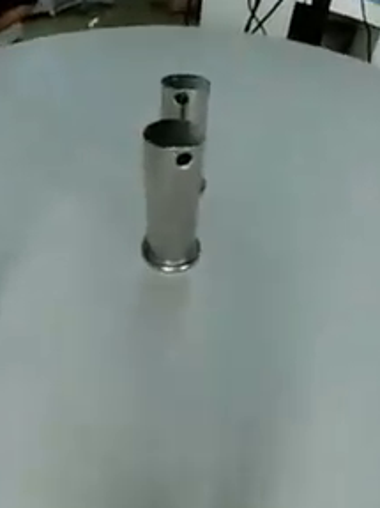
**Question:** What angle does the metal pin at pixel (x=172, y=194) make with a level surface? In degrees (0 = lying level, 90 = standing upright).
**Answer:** 89°.

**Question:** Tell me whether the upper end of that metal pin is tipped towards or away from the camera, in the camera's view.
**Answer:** Towards.

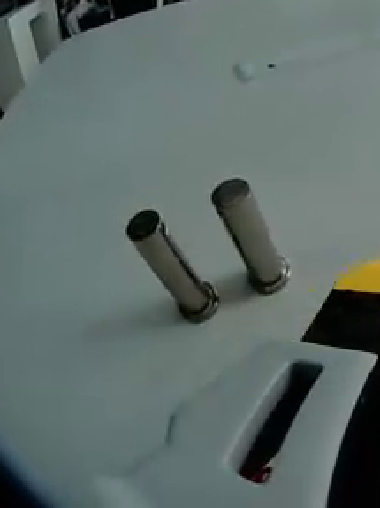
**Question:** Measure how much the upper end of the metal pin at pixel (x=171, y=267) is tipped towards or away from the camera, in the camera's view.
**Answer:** Towards by 43°.

